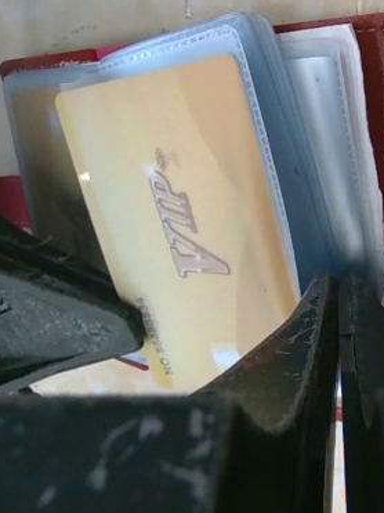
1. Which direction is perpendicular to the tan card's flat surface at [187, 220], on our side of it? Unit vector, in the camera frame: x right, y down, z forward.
x=-0.58, y=0.38, z=-0.72
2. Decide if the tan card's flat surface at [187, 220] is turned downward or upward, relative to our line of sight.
downward
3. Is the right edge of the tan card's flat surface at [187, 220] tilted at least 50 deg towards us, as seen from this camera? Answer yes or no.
no
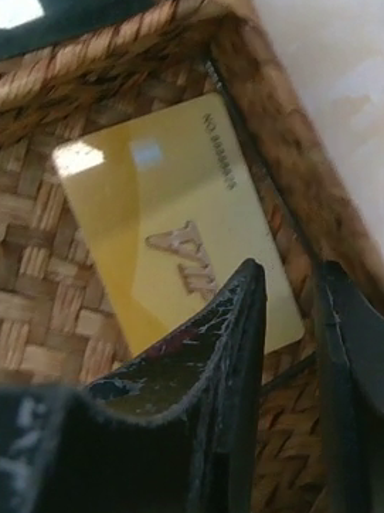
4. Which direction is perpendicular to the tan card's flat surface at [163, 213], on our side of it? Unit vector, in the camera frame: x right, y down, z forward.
x=0.05, y=0.18, z=-0.98
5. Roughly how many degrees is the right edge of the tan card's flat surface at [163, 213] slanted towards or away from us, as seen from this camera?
0 deg
